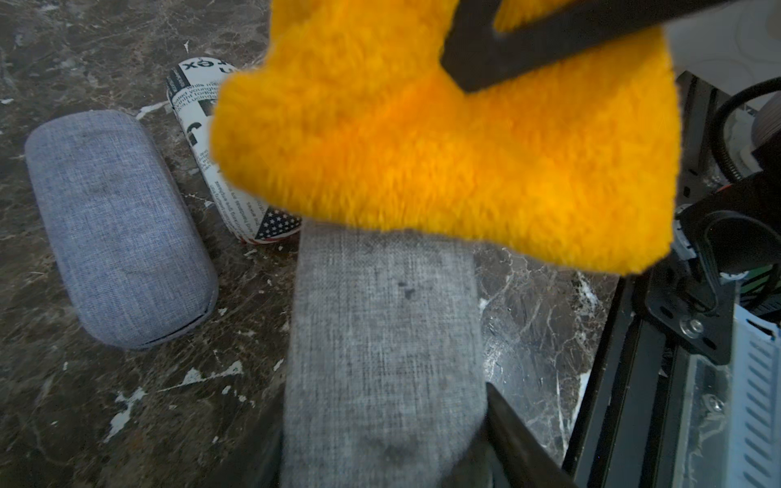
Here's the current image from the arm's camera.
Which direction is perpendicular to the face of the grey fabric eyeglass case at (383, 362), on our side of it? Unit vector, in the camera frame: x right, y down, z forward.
[0.07, -0.30, -0.95]

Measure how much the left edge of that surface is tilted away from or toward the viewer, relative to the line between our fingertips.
Toward by 4 degrees.

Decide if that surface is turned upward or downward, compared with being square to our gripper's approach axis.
Up.

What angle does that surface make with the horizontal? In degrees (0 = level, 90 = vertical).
10 degrees.

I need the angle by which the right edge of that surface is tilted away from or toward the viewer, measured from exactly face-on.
Away by 3 degrees.

